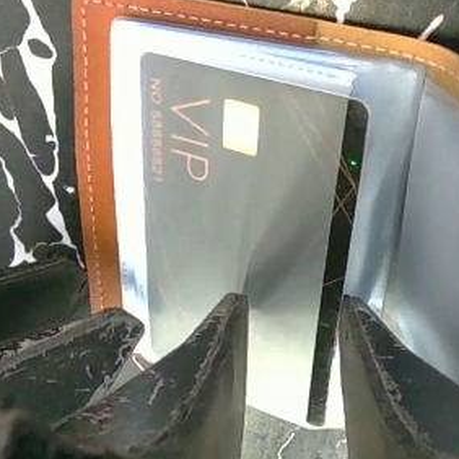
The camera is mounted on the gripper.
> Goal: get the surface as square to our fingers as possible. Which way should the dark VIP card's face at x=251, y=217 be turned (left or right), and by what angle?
Turn it right by 22 degrees.
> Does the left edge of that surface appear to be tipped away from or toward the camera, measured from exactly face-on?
Away.
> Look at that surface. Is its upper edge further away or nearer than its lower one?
Nearer.
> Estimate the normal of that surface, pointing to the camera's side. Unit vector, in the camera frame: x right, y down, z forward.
[-0.44, 0.41, -0.80]
